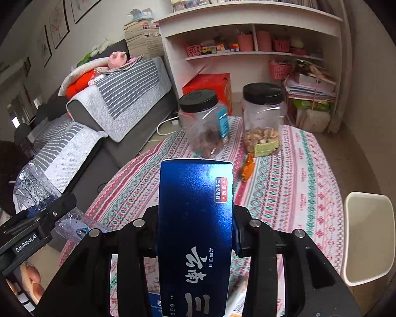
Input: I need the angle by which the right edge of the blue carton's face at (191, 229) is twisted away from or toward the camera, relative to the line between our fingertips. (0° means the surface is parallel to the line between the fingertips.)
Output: Away from the camera by 3 degrees.
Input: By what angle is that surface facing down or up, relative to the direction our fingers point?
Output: Up by 32 degrees.
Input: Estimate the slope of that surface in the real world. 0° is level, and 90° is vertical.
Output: 32 degrees.
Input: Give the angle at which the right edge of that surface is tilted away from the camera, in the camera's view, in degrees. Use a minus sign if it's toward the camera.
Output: 1
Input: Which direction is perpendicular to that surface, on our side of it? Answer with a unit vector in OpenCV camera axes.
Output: x=0.05, y=-0.28, z=-0.96
